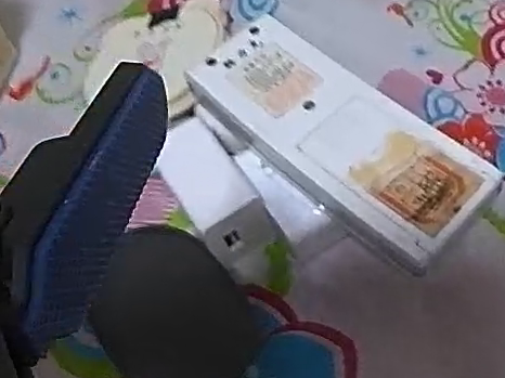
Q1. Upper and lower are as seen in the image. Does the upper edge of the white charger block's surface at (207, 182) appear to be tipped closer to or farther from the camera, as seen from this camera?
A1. farther

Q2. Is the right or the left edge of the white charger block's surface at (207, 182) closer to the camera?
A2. right

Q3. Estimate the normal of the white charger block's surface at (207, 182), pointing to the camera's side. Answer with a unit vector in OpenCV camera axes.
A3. (-0.25, -0.43, -0.87)

